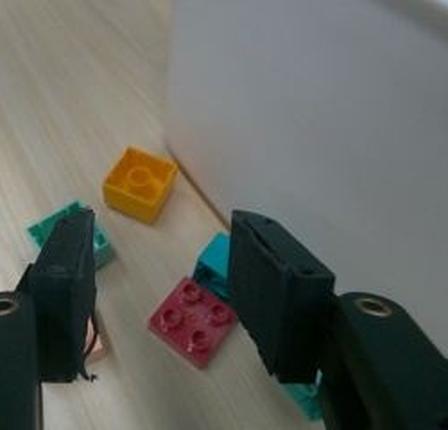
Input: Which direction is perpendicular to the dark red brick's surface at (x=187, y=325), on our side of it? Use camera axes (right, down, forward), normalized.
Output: x=0.19, y=-0.52, z=-0.83
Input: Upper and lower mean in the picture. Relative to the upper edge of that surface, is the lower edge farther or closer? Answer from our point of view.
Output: closer
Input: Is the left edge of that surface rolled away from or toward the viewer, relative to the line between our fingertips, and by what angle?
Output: away by 1°
